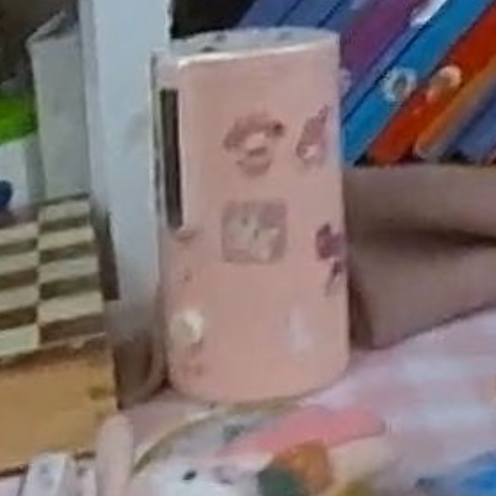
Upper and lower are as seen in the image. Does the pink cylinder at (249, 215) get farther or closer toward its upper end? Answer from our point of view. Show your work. Ends: upper (245, 30); lower (258, 401)
Axis, lower to upper (right, down, forward): (-0.06, -0.96, -0.29)
Result: Closer
